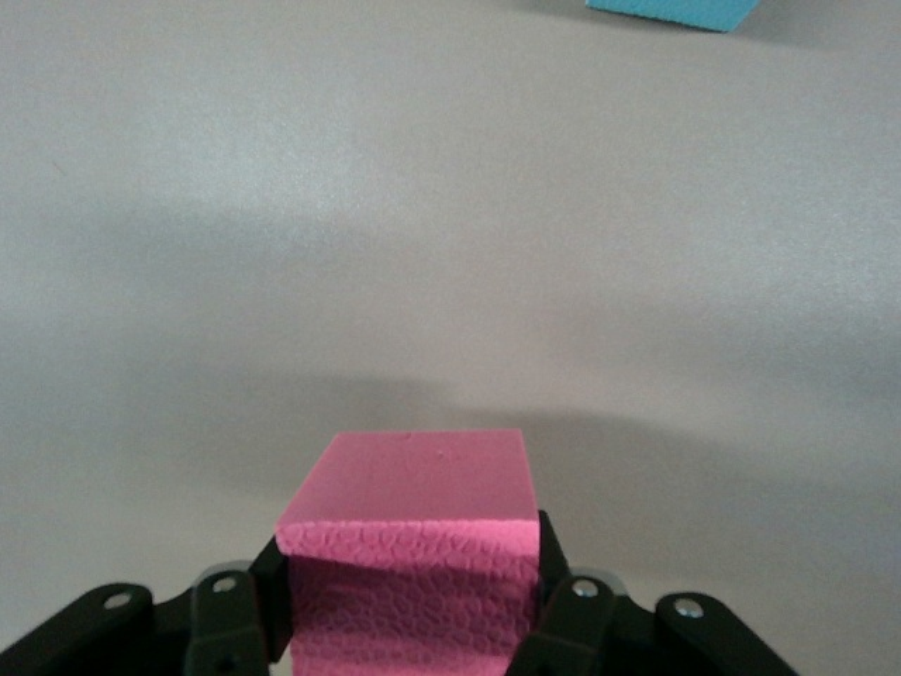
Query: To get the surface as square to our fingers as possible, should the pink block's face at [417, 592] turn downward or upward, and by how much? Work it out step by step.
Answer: Normal (right, down, forward): x=-0.04, y=0.17, z=-0.98
Fingers: x=0.01, y=-0.08, z=1.00
Result: turn it 6 deg upward
